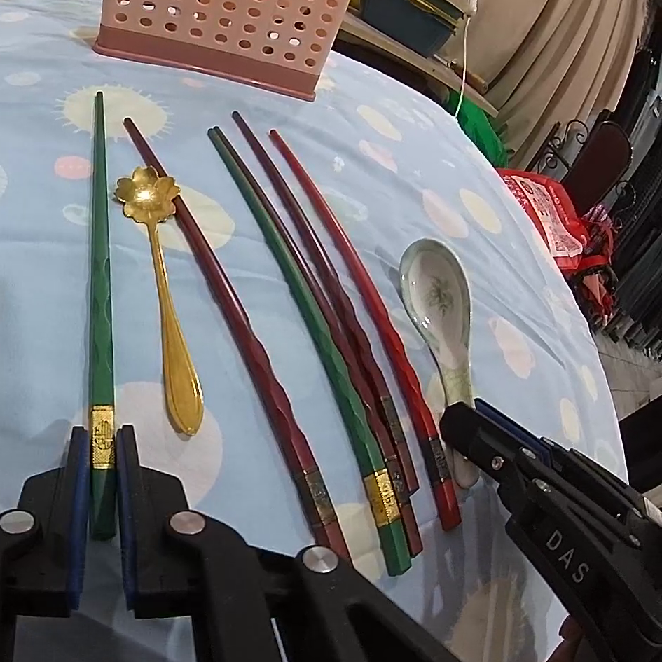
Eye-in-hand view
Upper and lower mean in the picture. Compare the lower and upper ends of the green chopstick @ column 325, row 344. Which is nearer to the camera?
lower
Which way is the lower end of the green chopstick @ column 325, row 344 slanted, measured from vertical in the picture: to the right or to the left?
right
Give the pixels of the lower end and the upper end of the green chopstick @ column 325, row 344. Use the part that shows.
column 400, row 573 and column 209, row 130
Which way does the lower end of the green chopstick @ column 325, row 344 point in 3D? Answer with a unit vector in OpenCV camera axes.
x=0.41, y=0.84, z=-0.36
